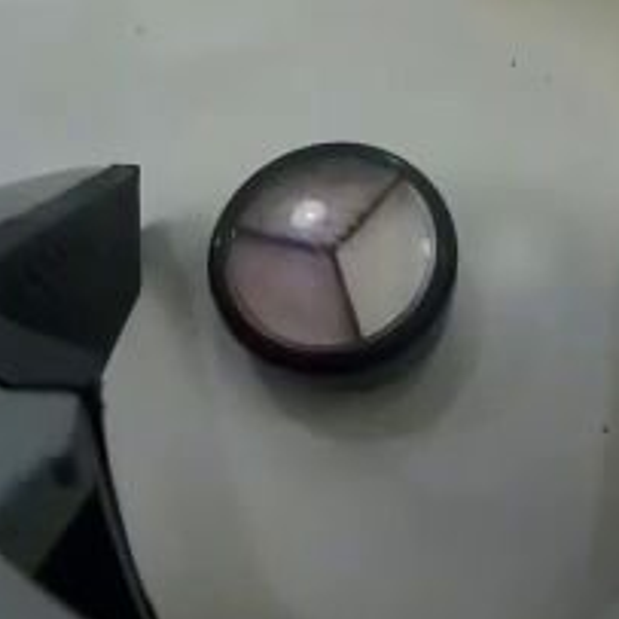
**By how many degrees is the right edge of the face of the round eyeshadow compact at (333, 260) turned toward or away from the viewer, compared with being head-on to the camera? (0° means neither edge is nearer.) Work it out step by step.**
Normal (right, down, forward): x=-0.17, y=-0.11, z=-0.98
Result: 8 degrees toward the viewer

